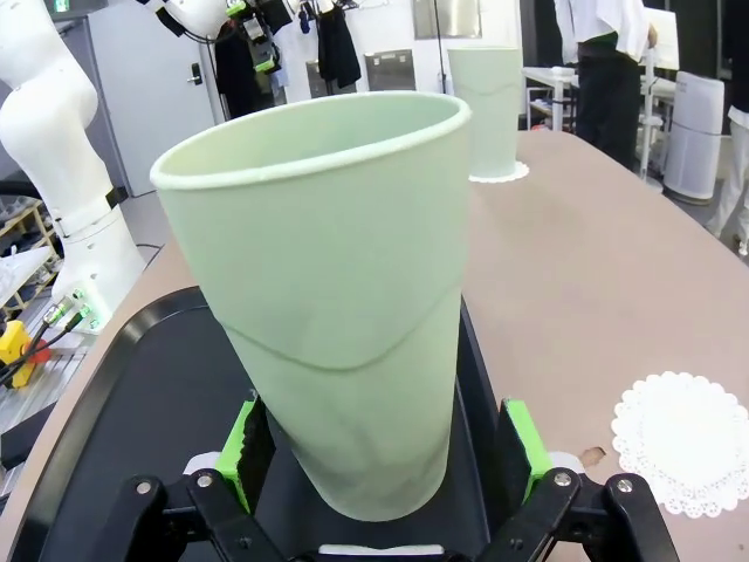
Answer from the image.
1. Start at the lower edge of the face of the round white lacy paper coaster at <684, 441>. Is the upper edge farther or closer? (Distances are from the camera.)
Farther
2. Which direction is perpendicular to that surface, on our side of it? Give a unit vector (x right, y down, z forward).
(-0.14, -0.83, -0.54)
